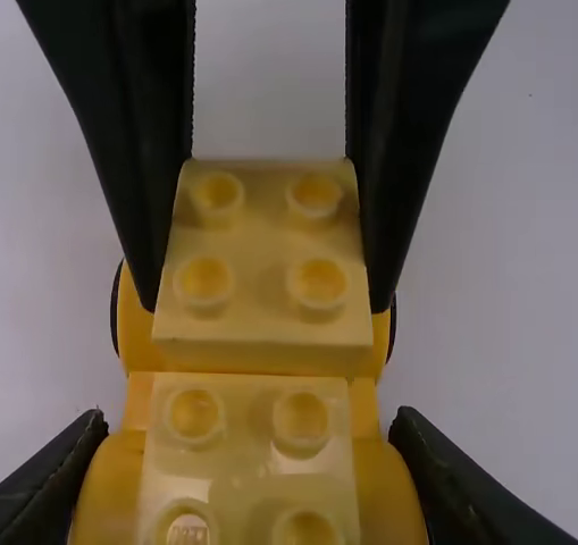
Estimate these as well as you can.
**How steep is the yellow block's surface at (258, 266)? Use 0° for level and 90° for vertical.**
7 deg.

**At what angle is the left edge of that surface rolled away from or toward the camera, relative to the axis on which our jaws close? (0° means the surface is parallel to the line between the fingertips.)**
3 deg away.

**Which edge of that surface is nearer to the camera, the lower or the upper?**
Lower.

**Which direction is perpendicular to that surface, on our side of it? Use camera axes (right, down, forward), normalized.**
[0.05, -0.40, -0.92]

